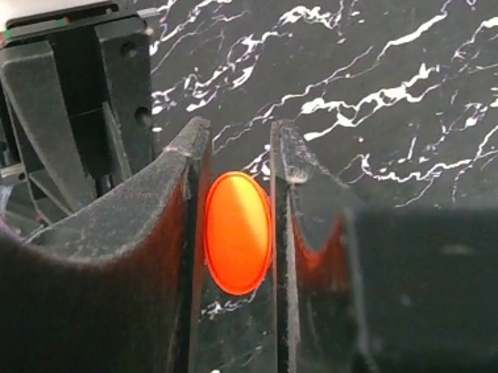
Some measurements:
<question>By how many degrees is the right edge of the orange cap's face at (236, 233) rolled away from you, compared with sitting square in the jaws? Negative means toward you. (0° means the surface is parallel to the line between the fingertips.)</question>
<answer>-10</answer>
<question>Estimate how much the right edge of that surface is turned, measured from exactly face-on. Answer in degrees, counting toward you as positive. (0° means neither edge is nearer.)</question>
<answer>13</answer>
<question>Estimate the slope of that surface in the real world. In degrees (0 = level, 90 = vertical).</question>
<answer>26 degrees.</answer>
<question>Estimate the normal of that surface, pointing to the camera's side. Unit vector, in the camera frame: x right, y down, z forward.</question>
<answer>(-0.20, -0.12, -0.97)</answer>
